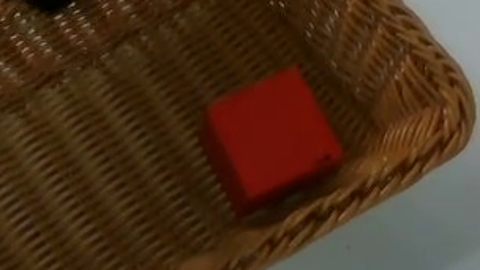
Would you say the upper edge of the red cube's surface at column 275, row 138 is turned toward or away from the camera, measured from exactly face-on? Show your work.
Normal (right, down, forward): x=0.09, y=-0.36, z=-0.93
Result: away from the camera
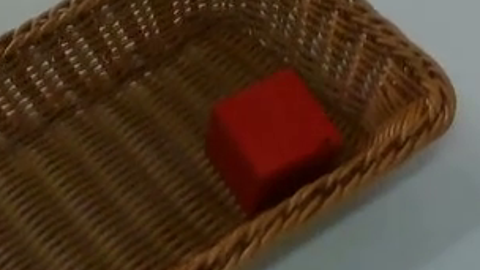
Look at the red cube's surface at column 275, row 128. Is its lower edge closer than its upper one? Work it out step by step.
Normal (right, down, forward): x=0.09, y=-0.55, z=-0.83
Result: yes
